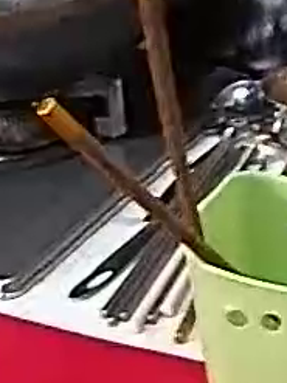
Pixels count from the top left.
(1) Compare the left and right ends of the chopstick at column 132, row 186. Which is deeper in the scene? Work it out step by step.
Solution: Ends: left column 37, row 102; right column 229, row 268
Axis, right to left (right, down, forward): [-0.59, -0.50, -0.63]
Result: the right end
